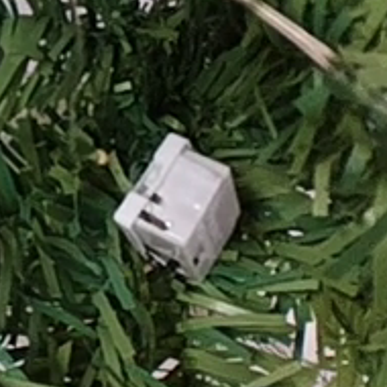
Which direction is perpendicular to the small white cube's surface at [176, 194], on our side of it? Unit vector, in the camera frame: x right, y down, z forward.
(0.09, -0.32, -0.94)
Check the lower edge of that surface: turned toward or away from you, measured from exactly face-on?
toward
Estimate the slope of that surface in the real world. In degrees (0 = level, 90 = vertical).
16 degrees
